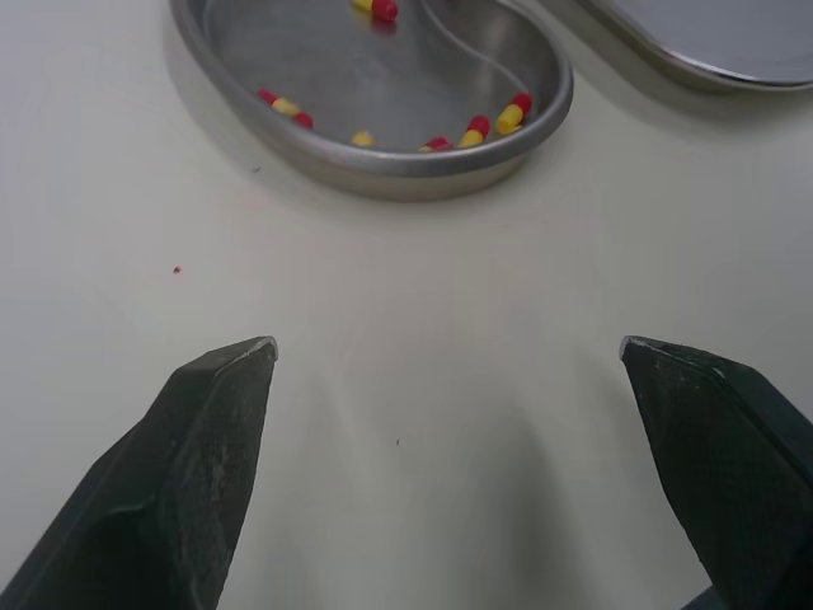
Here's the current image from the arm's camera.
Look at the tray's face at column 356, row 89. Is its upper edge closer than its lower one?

No.

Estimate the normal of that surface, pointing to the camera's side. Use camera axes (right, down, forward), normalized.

x=0.09, y=-0.48, z=-0.87

